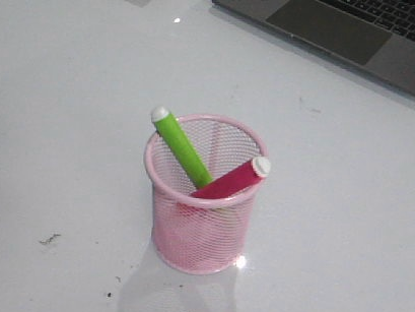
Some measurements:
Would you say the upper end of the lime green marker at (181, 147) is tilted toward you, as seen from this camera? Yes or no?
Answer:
yes
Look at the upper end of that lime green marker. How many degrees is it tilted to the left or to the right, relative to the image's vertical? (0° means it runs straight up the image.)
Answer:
to the left by 34 degrees
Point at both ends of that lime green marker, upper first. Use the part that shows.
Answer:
(155, 108) and (206, 185)
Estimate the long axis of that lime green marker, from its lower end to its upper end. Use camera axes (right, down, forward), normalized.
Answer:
[-0.48, -0.75, -0.45]
